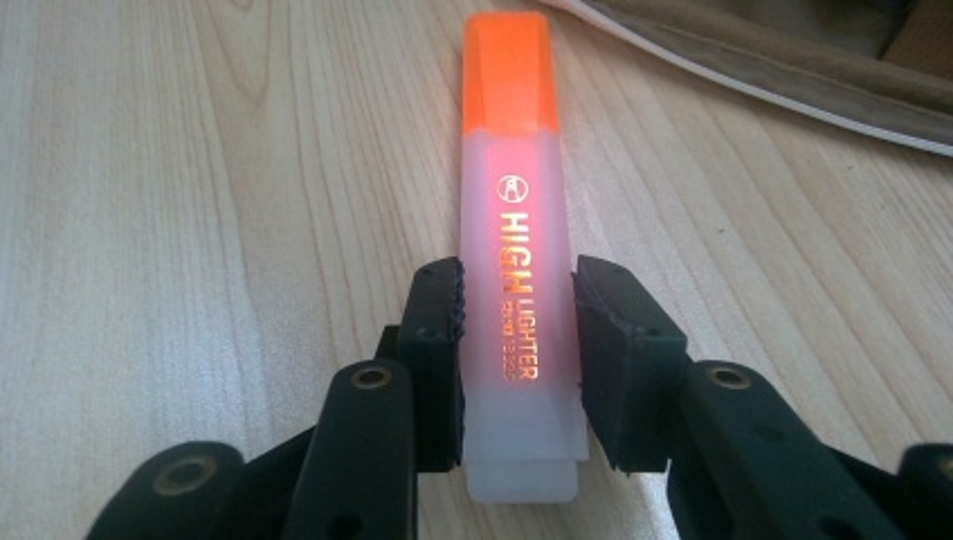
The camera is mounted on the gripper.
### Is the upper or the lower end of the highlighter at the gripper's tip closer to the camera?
Lower.

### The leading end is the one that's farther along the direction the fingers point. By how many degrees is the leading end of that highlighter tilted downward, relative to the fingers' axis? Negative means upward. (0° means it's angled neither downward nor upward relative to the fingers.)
-51

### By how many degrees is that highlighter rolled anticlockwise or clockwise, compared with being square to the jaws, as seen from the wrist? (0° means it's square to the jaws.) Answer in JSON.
{"direction": "none", "degrees": 0}

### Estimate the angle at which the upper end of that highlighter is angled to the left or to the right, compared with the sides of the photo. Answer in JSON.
{"direction": "left", "degrees": 2}

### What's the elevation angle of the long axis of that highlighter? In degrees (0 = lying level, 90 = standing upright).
0°.

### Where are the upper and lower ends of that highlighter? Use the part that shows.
x=510, y=12 and x=525, y=503

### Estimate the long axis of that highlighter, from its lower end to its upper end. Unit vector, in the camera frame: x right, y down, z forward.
x=0.00, y=-0.93, z=0.36

